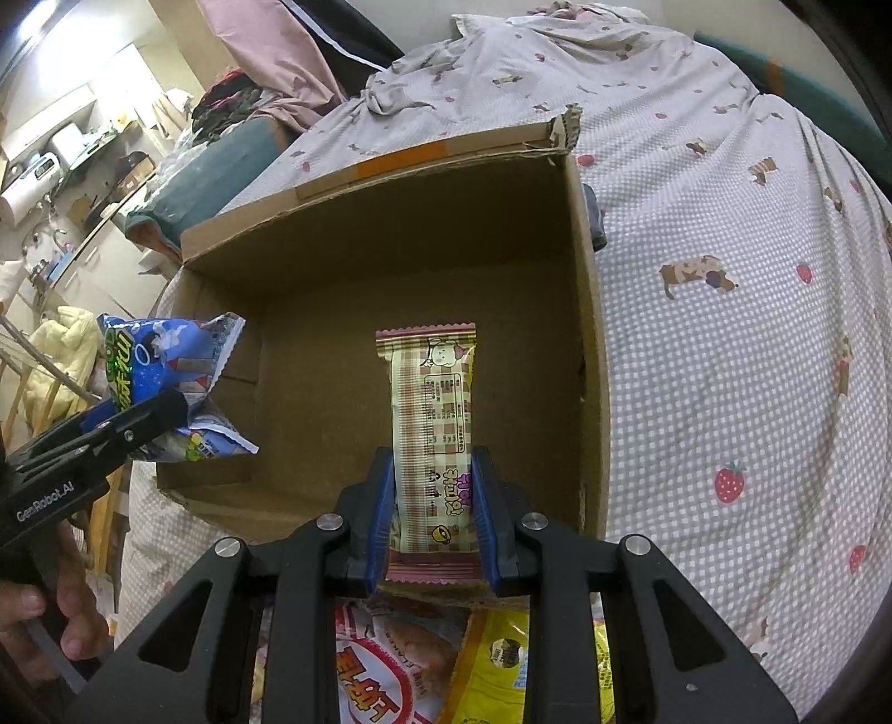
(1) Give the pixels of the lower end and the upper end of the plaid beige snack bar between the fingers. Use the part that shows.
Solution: (x=435, y=554) and (x=429, y=325)
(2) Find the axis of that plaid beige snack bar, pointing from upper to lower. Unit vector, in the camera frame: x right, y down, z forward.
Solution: x=0.04, y=0.94, z=-0.33
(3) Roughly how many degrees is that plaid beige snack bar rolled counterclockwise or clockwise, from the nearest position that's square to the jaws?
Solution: 2 degrees CCW
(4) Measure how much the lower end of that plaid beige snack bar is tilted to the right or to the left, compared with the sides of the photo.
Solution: 2 degrees right
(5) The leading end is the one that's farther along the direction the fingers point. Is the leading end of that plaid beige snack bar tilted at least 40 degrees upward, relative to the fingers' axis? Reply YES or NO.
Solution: YES
